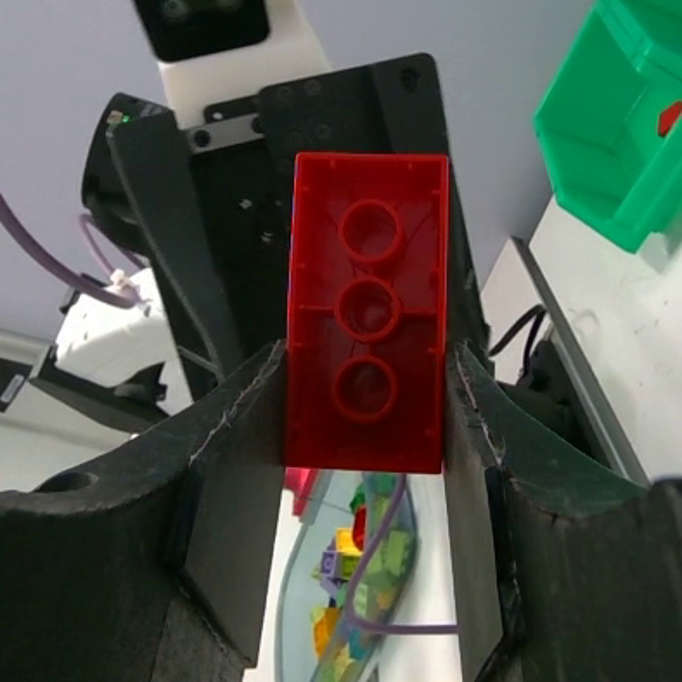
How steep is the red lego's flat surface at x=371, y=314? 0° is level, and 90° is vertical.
76 deg
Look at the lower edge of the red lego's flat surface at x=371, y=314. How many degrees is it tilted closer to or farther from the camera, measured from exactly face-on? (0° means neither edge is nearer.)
Closer to the camera by 5 deg
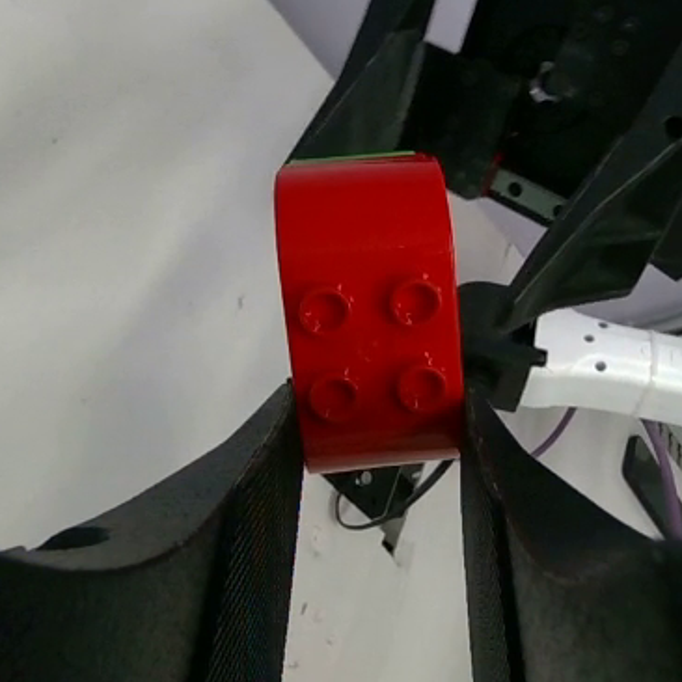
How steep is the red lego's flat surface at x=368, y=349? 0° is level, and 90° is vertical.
54 deg
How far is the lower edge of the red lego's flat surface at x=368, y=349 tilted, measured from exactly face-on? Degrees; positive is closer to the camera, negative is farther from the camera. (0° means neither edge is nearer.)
-13
